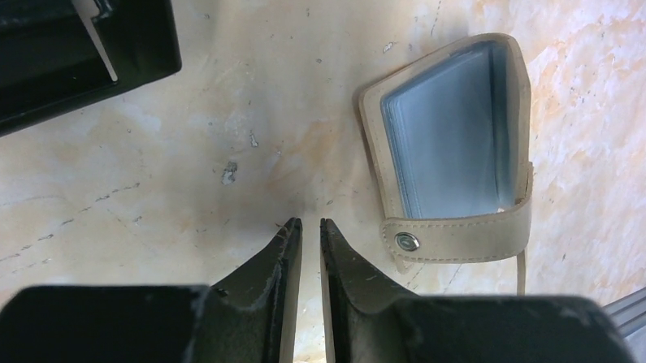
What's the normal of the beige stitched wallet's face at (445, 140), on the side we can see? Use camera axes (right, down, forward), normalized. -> (0.35, 0.25, -0.90)
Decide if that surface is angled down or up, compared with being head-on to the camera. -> Down.
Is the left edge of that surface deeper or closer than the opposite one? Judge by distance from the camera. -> Closer.
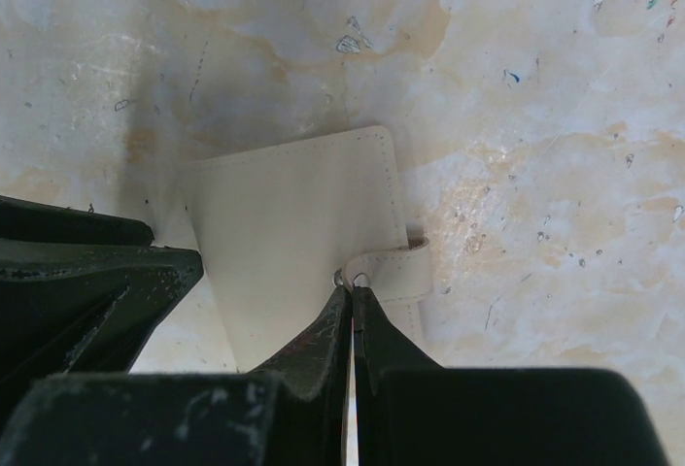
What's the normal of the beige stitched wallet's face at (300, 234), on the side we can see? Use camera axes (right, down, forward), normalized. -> (-0.04, 0.27, -0.96)
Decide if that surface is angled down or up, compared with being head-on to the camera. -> Down.
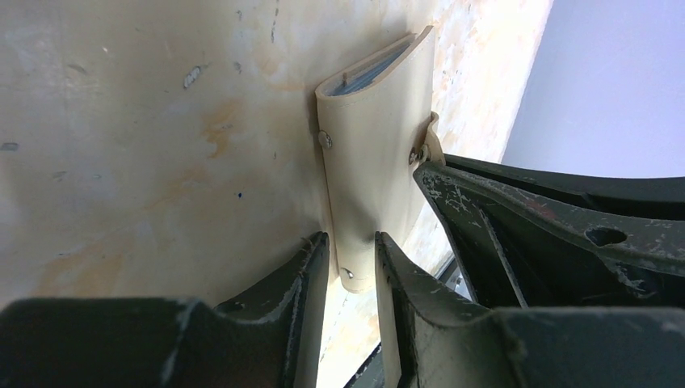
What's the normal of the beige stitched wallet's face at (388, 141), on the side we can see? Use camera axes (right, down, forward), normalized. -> (0.80, 0.34, -0.50)
